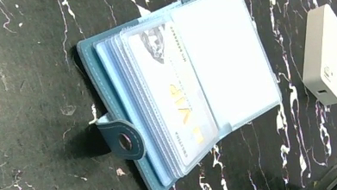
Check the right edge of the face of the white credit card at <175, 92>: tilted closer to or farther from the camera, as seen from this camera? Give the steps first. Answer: Normal (right, down, forward): x=0.75, y=-0.26, z=-0.61
Result: Farther
